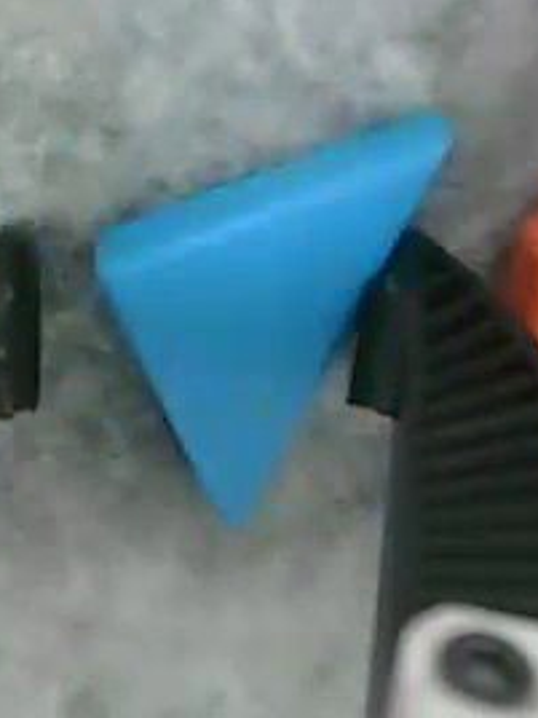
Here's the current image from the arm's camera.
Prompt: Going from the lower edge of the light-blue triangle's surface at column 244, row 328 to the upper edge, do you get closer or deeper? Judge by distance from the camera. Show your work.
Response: Normal (right, down, forward): x=0.26, y=0.58, z=-0.77
Result: Closer

